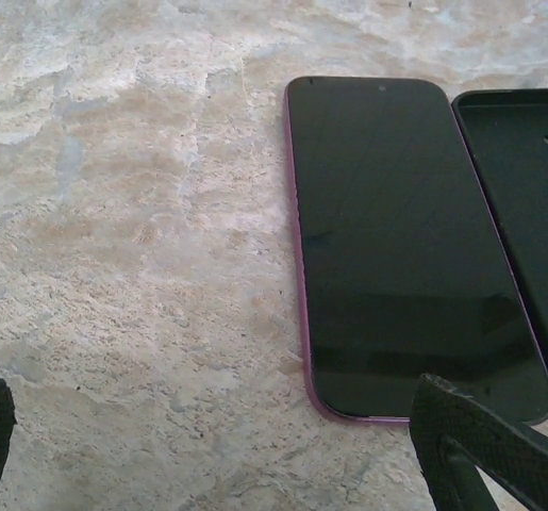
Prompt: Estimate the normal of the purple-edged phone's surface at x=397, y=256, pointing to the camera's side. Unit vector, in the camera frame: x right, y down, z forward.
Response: x=0.14, y=-0.50, z=-0.86

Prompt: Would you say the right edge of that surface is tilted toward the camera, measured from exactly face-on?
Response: No.

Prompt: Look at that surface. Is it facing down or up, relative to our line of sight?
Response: Up.

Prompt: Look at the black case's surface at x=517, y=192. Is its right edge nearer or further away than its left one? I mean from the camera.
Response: Further away.

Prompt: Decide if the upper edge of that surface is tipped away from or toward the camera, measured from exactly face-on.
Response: Away from the camera.

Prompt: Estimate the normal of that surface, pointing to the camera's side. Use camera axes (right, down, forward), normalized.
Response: x=0.10, y=-0.51, z=-0.86

